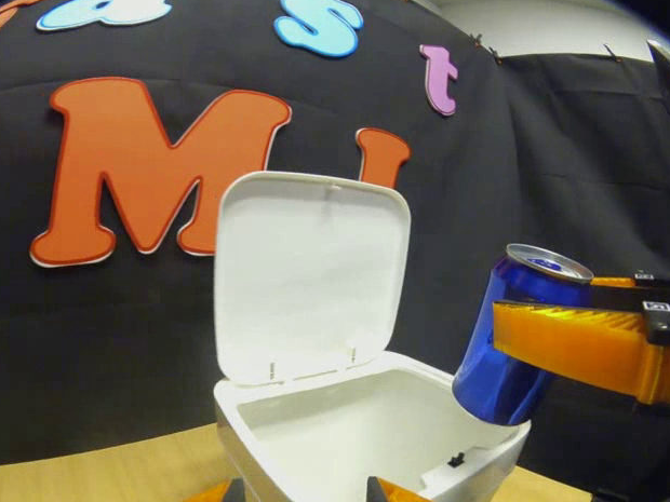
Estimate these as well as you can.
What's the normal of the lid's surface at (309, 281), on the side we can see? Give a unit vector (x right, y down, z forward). x=0.55, y=0.11, z=-0.83
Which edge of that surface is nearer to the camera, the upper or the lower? The upper edge
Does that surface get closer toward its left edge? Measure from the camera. Yes
